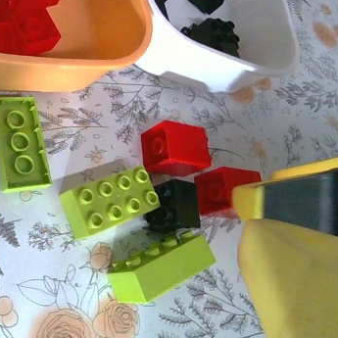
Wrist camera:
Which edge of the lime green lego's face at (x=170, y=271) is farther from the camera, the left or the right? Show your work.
Normal (right, down, forward): (0.61, -0.30, -0.73)
Result: The right edge.
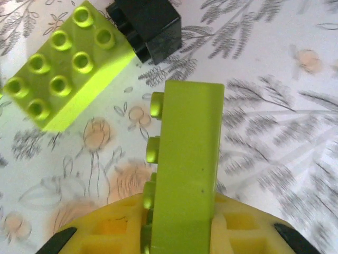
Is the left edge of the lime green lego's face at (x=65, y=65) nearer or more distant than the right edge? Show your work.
Normal (right, down, forward): (-0.07, 0.00, -1.00)
Result: More distant.
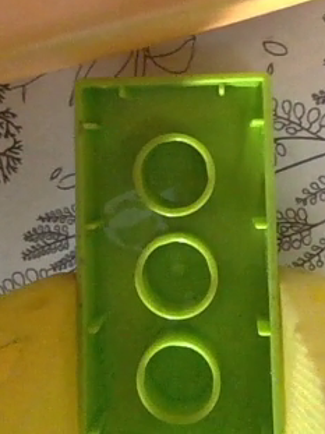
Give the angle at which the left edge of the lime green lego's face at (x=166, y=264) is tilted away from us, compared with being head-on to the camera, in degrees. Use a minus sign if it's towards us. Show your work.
Normal (right, down, forward): (-0.14, 0.08, -0.99)
Result: 8
